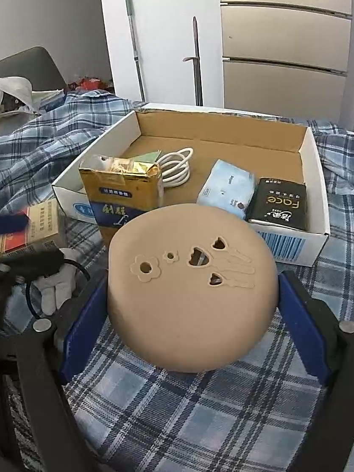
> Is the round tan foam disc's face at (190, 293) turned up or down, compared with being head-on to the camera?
Up.
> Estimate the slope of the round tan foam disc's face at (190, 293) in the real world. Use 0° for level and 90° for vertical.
12 degrees.
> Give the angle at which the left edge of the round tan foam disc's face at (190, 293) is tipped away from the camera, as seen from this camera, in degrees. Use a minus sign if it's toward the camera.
1
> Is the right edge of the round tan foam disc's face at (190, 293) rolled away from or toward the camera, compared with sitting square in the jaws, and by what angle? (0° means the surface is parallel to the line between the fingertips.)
1 degree toward the camera.
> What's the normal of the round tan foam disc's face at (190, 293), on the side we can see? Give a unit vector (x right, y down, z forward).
(-0.06, -0.50, -0.86)
